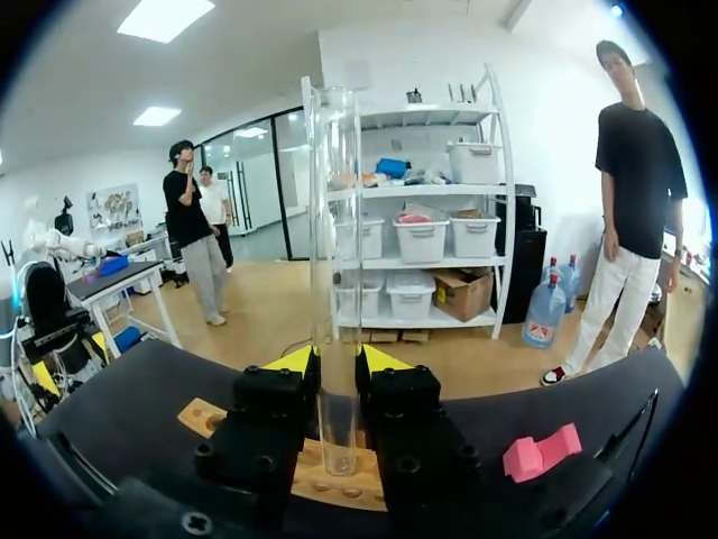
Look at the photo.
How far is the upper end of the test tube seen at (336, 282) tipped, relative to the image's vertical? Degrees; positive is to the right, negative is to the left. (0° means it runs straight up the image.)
0
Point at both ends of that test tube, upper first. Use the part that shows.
(337, 88) and (339, 474)
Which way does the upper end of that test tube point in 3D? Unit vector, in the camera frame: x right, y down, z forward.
[0.00, -1.00, -0.02]
